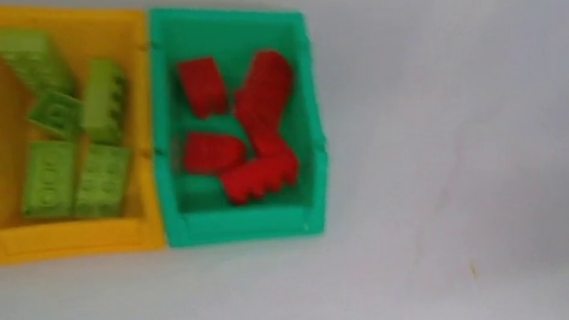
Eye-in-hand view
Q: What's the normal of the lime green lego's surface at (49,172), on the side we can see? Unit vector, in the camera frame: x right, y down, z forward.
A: x=0.04, y=-0.40, z=-0.92
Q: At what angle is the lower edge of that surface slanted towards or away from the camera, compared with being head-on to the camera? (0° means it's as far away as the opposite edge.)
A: 23 degrees towards
